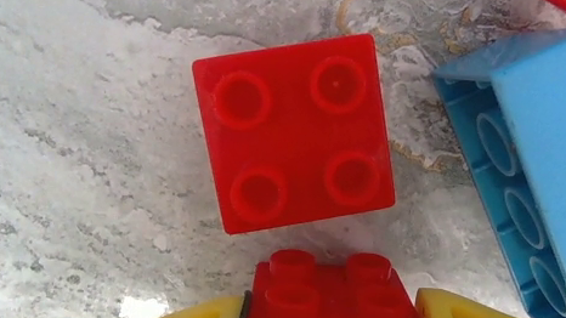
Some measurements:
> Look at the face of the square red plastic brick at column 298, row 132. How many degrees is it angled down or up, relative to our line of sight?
Down by 7 degrees.
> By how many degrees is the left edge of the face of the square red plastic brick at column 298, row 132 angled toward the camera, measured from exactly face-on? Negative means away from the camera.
1
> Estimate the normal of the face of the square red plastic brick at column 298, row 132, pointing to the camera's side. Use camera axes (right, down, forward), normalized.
(-0.01, 0.18, -0.98)
